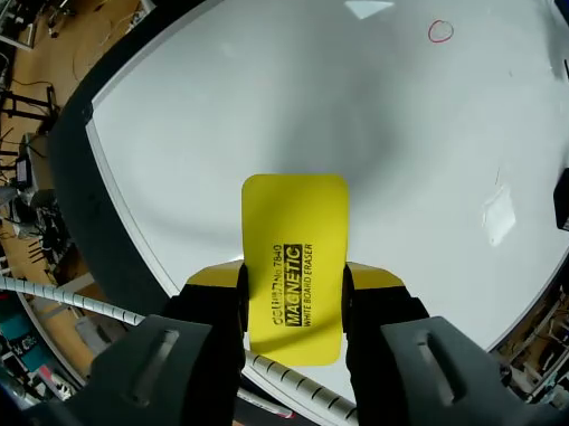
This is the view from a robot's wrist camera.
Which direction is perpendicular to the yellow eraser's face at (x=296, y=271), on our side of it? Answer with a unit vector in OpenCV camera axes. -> [-0.08, 0.10, -0.99]
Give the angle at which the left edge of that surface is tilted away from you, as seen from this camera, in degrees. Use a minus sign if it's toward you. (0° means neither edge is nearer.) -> 1
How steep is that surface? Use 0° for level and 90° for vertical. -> 6 degrees
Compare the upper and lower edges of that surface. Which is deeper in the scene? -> lower
